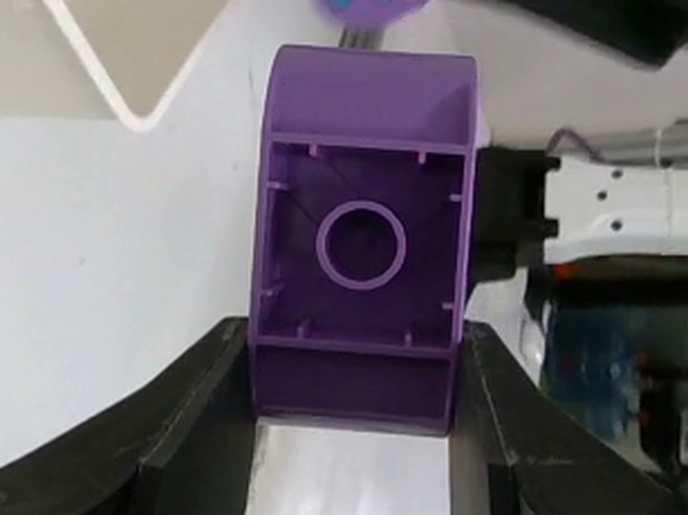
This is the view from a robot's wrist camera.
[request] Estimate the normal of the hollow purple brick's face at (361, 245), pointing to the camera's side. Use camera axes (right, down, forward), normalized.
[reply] [-0.11, 0.09, -0.99]
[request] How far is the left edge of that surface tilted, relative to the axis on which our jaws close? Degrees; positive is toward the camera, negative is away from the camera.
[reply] -4
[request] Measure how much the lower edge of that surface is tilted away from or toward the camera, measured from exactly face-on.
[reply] away from the camera by 4 deg
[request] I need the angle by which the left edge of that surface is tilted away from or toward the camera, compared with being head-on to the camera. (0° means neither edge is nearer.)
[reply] away from the camera by 5 deg
